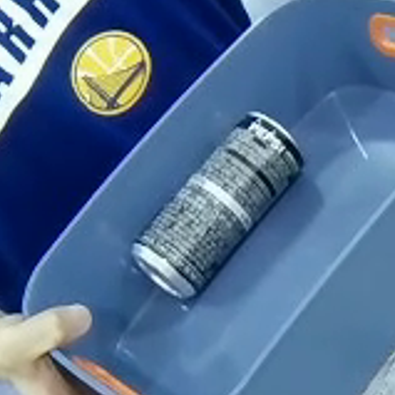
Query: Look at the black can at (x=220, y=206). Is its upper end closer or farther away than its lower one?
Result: farther away
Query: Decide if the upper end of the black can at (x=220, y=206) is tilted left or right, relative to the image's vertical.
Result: right
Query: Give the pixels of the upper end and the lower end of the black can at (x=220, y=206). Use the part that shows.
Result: (x=284, y=127) and (x=158, y=286)
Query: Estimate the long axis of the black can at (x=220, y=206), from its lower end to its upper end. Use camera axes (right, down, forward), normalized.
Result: (0.61, -0.78, 0.14)
